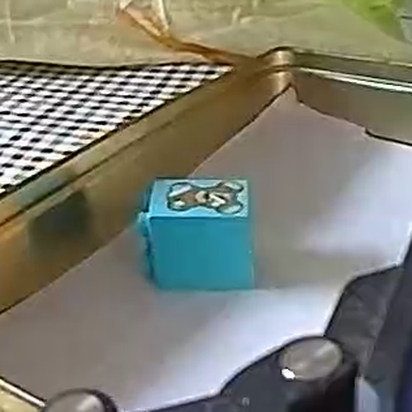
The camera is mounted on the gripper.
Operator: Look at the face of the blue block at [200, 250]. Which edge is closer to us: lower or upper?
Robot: Upper
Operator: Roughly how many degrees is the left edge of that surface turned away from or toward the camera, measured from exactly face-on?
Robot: 4 degrees away
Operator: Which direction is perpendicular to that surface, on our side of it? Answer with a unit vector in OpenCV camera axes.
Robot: x=-0.06, y=0.38, z=-0.92
